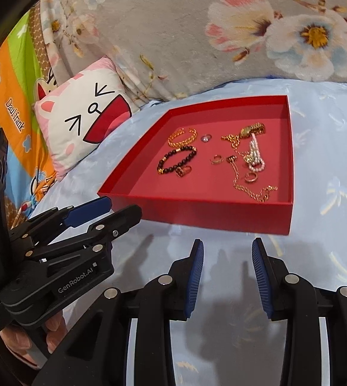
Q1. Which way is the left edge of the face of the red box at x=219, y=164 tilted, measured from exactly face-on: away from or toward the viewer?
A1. Away.

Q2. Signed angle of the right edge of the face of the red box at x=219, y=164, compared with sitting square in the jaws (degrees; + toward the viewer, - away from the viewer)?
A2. 13

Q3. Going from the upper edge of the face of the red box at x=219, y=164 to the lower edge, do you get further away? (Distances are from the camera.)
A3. Nope.

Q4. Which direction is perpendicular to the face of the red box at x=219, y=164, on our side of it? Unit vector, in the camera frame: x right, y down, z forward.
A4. (-0.42, -0.63, -0.65)

